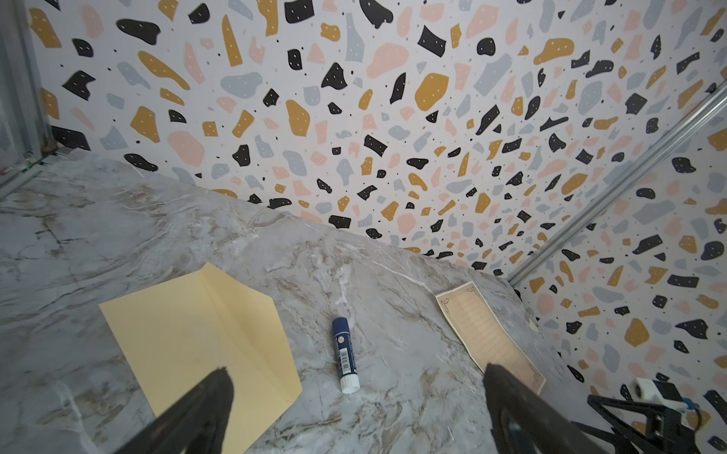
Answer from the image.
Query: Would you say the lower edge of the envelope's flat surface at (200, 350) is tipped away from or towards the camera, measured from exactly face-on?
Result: towards
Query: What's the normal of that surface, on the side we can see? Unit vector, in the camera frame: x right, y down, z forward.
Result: [0.45, -0.73, -0.51]
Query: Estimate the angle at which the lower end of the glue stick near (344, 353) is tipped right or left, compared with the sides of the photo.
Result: 9 degrees right
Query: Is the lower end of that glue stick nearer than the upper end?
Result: yep
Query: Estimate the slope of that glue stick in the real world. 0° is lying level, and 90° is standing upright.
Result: 1 degree
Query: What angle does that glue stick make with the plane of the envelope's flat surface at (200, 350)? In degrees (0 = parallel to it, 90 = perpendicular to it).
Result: 0 degrees
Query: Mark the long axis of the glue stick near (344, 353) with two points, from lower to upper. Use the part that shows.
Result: (350, 393) and (339, 317)
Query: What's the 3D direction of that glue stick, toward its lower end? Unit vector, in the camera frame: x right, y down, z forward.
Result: [0.21, 0.65, -0.73]
